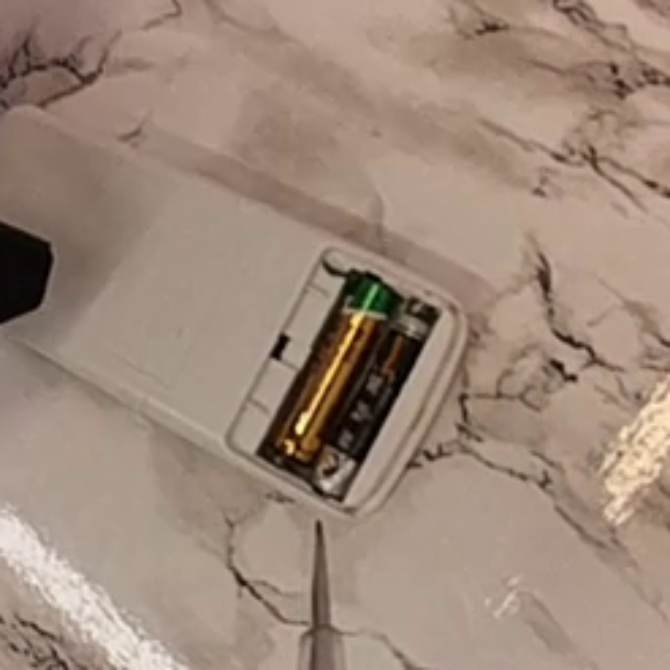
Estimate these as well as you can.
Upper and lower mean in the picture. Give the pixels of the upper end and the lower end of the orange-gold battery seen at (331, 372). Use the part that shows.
(379, 280) and (282, 464)
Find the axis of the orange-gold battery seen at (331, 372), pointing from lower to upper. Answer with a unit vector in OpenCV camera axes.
(0.47, -0.88, 0.04)
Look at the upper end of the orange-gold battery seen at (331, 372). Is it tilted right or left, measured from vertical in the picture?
Right
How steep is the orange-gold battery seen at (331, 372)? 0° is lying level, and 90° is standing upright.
1°
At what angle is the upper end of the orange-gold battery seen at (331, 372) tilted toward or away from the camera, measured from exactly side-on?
0°
